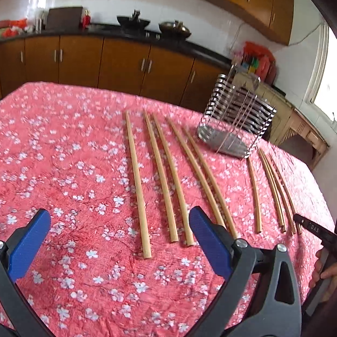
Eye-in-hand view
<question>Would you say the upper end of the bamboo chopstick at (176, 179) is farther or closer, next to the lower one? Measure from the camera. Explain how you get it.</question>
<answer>Ends: upper (154, 115); lower (191, 245)
Axis, lower to upper (right, down, forward): (-0.21, -0.74, 0.64)
Result: farther</answer>
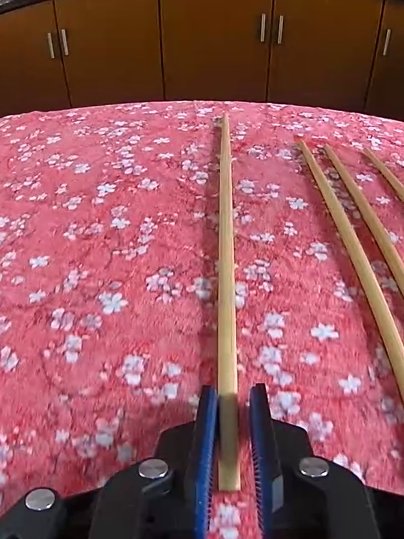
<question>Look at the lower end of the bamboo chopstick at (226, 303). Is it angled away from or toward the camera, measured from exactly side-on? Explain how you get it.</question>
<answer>Ends: lower (229, 491); upper (225, 114)
Axis, upper to lower (right, down, forward): (-0.04, 0.73, -0.68)
Result: toward</answer>
